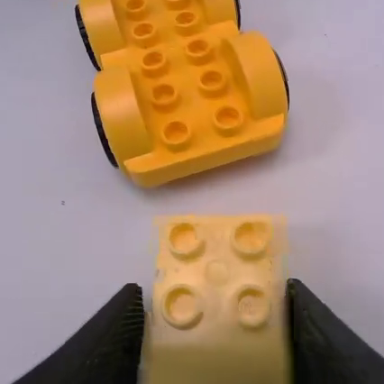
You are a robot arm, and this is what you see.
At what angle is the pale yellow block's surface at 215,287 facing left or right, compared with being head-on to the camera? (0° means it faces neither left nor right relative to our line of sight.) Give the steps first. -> Normal (right, down, forward): [-0.10, -0.36, -0.93]
Result: Left by 2 deg
